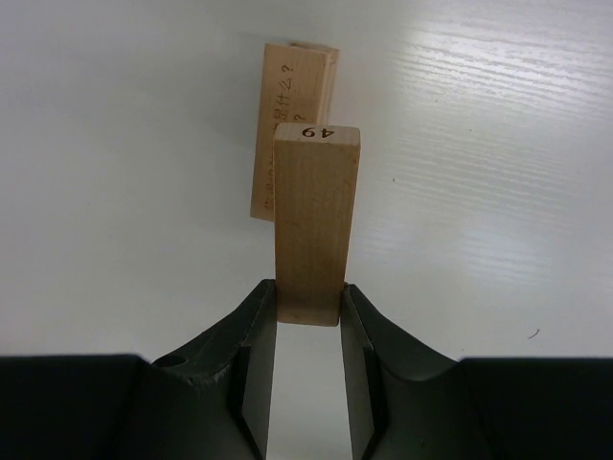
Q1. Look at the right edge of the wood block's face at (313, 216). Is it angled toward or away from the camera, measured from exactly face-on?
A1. Toward the camera.

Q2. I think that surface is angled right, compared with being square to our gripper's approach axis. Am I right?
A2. No.

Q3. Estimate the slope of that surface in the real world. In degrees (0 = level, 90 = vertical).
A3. 8 deg.

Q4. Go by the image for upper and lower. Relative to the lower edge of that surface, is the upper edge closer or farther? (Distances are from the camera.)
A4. Closer.

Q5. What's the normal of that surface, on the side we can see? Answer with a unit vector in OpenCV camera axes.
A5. (-0.15, 0.56, -0.82)

